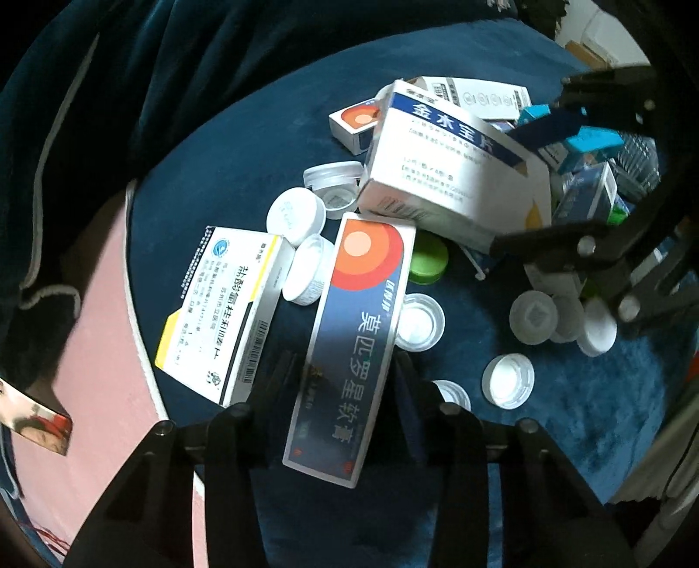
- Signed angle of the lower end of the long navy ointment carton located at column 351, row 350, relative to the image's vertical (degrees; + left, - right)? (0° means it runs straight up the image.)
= 14
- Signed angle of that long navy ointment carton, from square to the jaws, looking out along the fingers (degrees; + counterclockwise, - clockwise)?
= -15
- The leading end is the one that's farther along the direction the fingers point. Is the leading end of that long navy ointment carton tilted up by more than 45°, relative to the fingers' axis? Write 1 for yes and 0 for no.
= 1
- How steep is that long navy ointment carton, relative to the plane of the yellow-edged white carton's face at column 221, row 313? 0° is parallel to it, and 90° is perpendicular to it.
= 6°
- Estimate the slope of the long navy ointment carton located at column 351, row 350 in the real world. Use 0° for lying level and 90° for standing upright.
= 7°
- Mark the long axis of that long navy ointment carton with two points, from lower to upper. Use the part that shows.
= column 317, row 481 and column 382, row 216
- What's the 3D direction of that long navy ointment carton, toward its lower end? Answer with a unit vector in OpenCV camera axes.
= x=-0.23, y=0.95, z=-0.20
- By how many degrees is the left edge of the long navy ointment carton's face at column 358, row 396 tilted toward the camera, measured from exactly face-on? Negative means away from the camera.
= -8
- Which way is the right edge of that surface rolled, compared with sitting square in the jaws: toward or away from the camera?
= toward
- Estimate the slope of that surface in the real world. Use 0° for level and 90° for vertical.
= 7°
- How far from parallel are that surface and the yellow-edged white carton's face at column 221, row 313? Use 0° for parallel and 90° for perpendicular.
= 6°
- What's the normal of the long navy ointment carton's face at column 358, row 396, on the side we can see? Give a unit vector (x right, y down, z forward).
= x=-0.17, y=-0.26, z=-0.95
